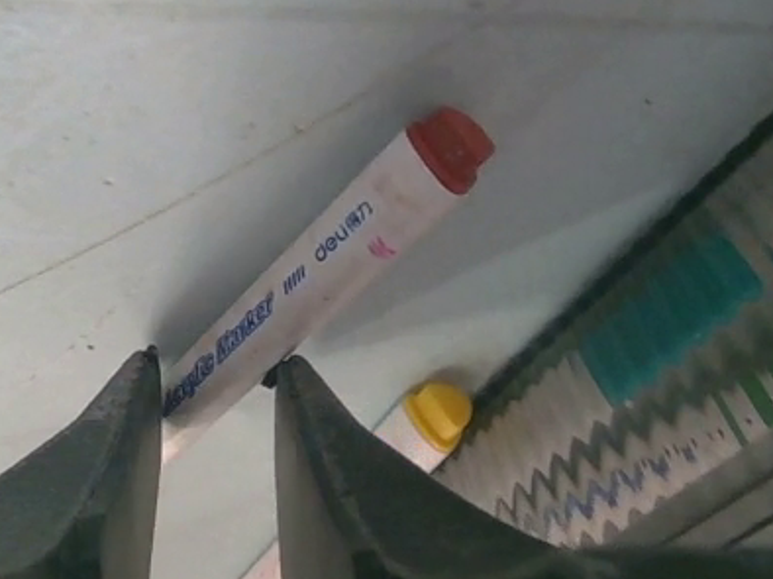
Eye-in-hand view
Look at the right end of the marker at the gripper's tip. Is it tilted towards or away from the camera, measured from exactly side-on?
Towards
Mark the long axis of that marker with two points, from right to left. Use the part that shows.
<475, 124> and <143, 441>
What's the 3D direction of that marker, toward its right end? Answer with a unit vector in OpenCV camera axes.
[0.65, -0.58, -0.49]
